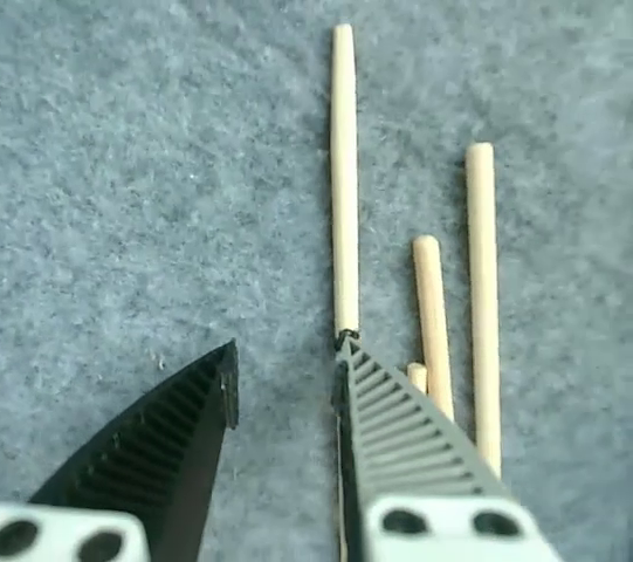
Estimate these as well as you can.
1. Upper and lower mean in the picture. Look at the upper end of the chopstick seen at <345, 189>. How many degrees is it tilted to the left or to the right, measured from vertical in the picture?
1° left
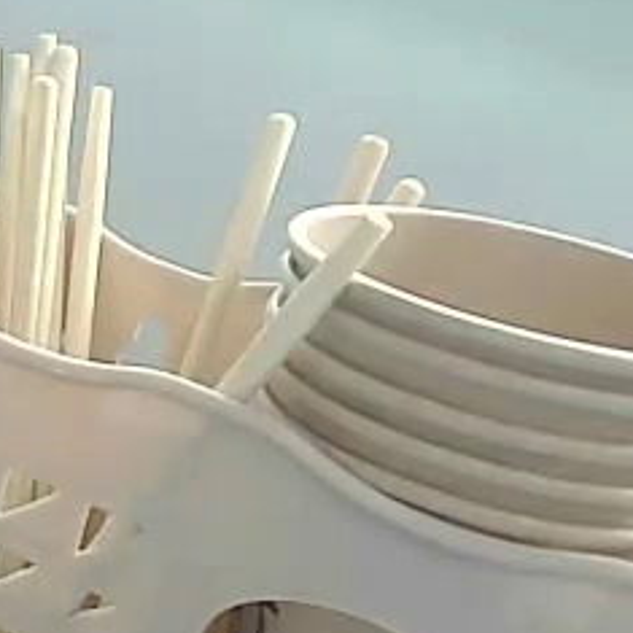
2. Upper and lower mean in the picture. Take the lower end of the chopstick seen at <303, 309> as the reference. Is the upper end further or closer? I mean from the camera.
Closer
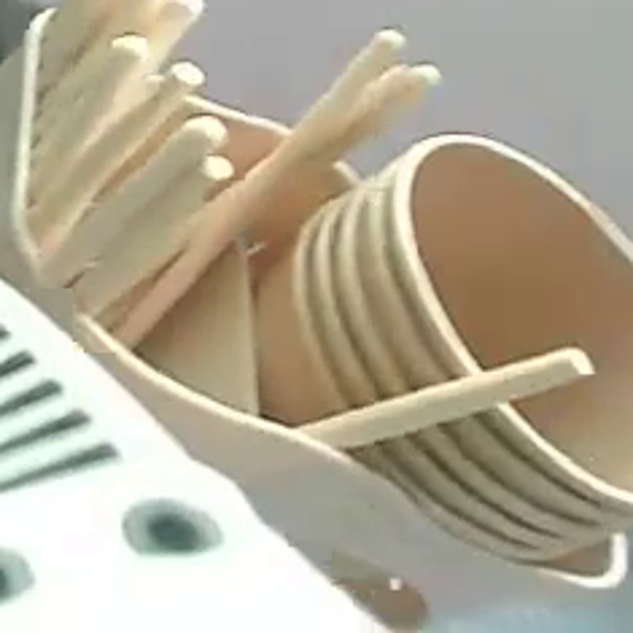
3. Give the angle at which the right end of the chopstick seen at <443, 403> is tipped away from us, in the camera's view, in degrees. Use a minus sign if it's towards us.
-22
